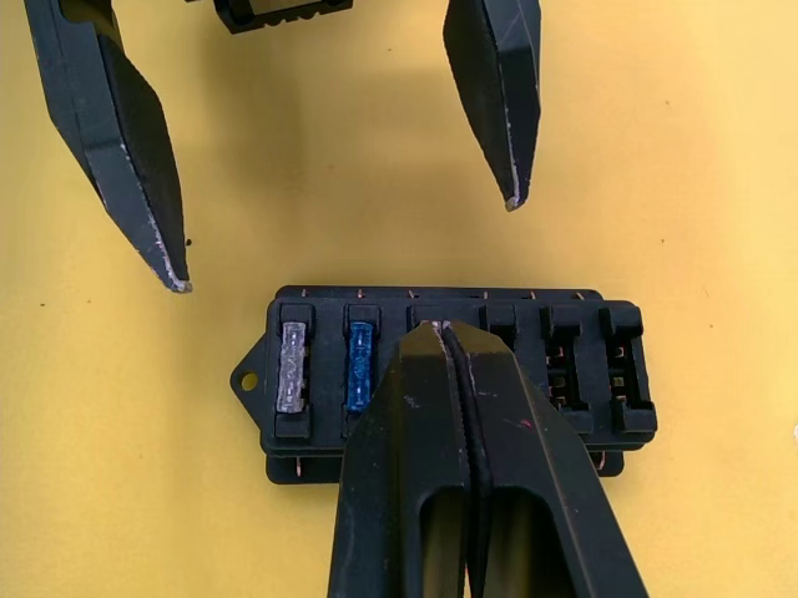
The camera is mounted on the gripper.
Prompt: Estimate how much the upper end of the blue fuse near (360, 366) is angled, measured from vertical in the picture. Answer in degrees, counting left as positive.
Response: -2

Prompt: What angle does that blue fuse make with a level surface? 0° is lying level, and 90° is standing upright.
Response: 0°

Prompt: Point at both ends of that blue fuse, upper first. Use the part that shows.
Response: (361, 321) and (358, 412)

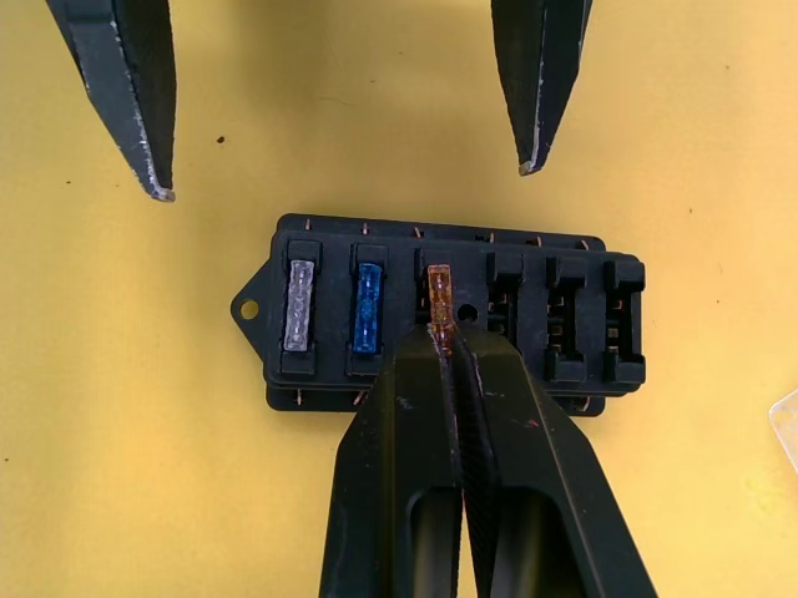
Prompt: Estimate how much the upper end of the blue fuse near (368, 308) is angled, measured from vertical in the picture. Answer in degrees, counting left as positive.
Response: -3

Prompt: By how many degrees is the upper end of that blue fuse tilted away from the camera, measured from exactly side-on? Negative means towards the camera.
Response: 6

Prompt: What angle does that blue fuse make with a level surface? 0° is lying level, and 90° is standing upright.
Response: 2°

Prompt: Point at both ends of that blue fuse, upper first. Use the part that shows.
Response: (370, 263) and (365, 354)

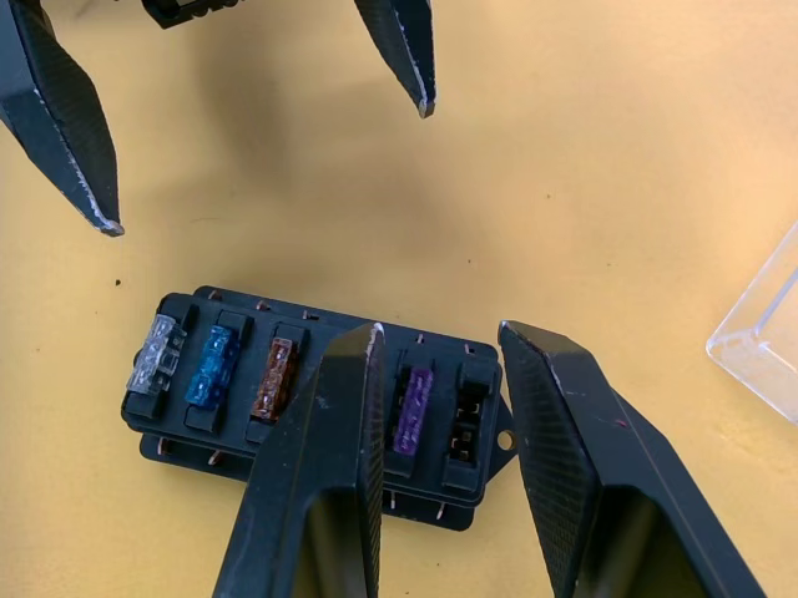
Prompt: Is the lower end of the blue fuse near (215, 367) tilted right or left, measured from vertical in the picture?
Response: left

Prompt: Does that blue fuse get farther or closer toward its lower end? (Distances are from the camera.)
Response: closer

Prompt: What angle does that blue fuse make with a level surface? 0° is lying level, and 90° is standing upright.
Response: 5°

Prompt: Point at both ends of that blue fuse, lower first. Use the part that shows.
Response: (201, 407) and (229, 329)

